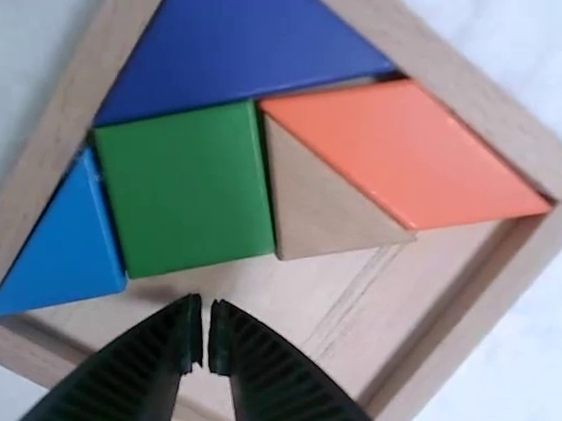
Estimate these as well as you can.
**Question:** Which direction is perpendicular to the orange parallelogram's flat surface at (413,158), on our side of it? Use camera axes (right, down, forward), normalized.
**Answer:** (0.15, 0.20, -0.97)

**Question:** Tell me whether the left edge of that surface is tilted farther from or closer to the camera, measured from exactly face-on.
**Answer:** Closer

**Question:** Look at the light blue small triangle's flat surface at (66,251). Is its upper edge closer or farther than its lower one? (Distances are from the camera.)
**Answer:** Closer

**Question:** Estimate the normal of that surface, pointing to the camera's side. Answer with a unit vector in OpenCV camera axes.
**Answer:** (0.14, 0.17, -0.98)

